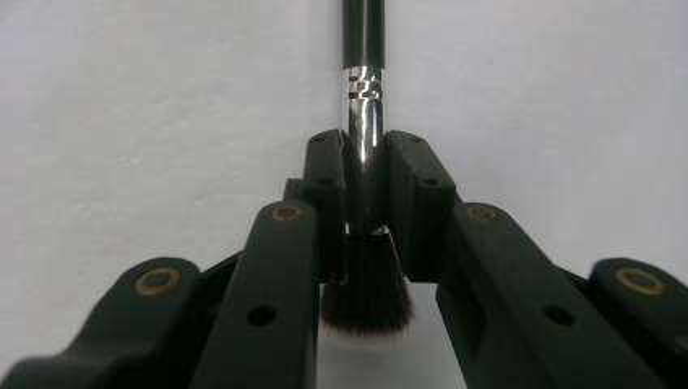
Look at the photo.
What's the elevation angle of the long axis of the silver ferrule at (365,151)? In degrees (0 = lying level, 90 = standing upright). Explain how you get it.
Ends: lower (371,232); upper (359,66)
Axis, upper to lower (right, down, forward): [0.07, 1.00, 0.04]
Up: [0.10, 0.04, -0.99]
Result: 0°

